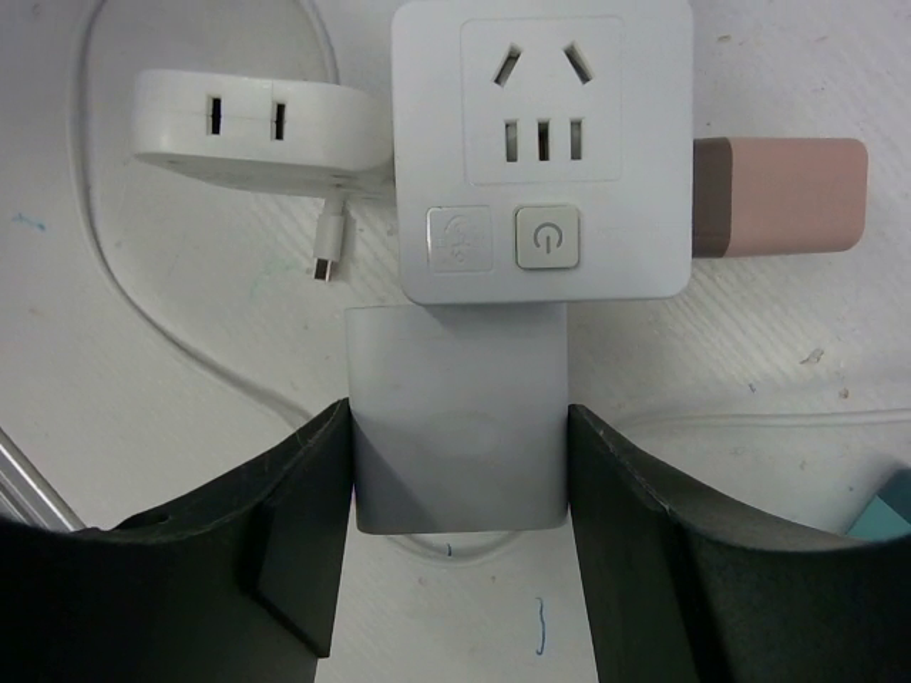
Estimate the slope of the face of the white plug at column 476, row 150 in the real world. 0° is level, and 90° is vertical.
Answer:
13 degrees
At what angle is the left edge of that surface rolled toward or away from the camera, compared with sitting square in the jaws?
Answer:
1 degree toward
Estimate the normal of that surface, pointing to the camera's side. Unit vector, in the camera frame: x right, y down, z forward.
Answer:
[0.00, 0.13, -0.99]
